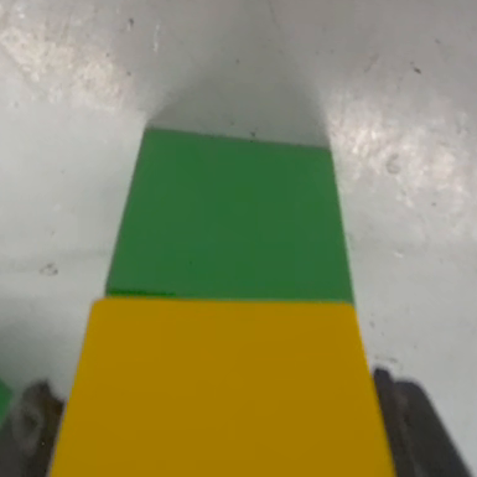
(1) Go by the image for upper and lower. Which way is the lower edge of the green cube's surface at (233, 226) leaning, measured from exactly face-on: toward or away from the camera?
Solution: Toward.
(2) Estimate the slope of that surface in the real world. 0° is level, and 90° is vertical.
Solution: 82 deg.
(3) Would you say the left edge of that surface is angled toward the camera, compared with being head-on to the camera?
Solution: Yes.
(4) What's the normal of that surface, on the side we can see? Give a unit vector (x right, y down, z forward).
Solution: x=0.12, y=-0.73, z=-0.67
